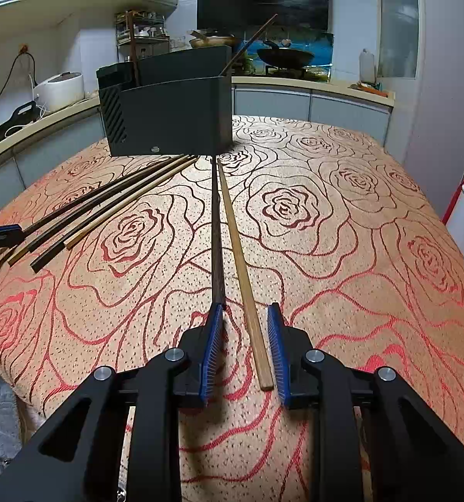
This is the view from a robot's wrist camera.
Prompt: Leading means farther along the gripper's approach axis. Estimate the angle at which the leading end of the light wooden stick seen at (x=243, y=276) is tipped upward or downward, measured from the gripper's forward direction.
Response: Up by 28°.

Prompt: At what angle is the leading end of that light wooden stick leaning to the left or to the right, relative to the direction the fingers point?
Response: Left by 11°.

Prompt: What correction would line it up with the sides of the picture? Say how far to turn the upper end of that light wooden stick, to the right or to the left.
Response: Turn it right by 12°.

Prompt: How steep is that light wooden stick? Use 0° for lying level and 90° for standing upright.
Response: 1°.

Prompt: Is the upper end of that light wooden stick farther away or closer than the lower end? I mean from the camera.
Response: Farther away.

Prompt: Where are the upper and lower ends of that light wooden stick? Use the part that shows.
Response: (x=219, y=161) and (x=268, y=390)

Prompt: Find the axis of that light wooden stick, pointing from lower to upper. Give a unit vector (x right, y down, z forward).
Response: (-0.12, -0.66, 0.74)

